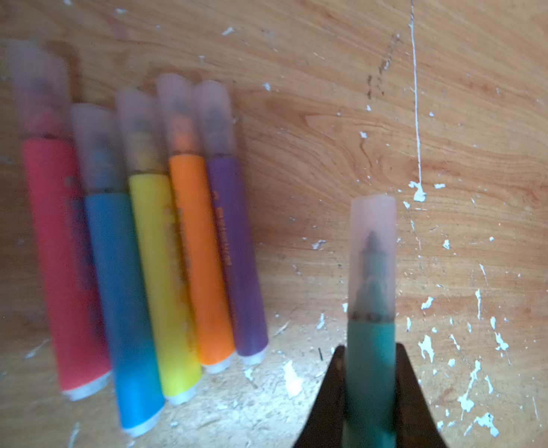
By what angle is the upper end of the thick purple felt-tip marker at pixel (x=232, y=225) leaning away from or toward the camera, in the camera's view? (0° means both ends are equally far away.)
away by 2°
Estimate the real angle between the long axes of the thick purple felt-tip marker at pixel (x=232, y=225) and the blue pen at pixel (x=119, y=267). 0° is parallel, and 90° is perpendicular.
0°
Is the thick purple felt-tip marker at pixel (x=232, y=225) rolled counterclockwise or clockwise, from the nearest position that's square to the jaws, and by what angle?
counterclockwise by 11°
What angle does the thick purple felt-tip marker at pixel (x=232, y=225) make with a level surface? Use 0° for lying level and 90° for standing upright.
0°
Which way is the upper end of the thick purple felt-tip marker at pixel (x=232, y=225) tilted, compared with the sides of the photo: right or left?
left
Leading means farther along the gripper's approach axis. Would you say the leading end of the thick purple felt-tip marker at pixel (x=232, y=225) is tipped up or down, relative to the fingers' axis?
up
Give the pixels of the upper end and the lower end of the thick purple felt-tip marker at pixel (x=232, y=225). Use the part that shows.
(x=208, y=80) and (x=256, y=363)
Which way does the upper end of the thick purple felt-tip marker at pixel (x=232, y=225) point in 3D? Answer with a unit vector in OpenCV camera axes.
x=-0.17, y=-0.99, z=0.01
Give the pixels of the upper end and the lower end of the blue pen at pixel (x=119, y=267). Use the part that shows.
(x=91, y=104) and (x=146, y=431)
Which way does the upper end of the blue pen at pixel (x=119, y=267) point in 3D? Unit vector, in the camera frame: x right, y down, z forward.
x=-0.17, y=-0.99, z=0.02
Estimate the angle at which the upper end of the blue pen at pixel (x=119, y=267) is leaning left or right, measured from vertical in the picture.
left by 10°
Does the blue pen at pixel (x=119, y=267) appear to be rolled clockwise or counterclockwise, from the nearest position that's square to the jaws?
counterclockwise
